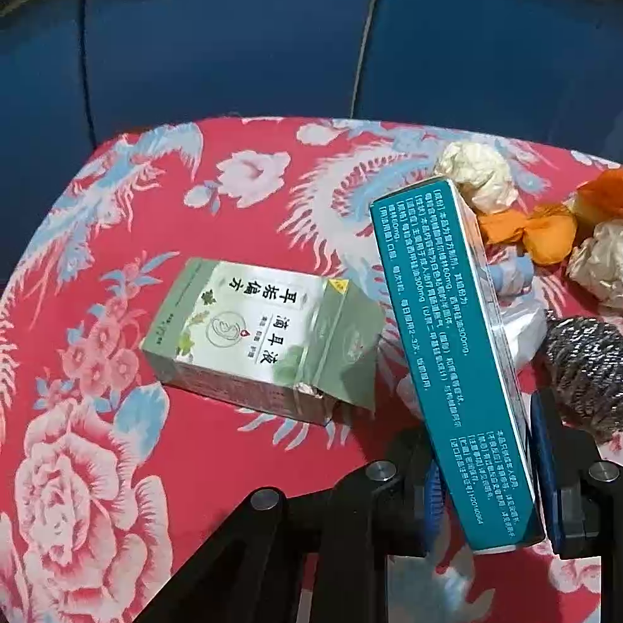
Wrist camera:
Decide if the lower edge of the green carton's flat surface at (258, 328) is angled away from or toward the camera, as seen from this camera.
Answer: toward
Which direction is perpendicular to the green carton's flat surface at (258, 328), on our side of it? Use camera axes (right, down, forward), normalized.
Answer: [-0.05, -0.61, -0.79]
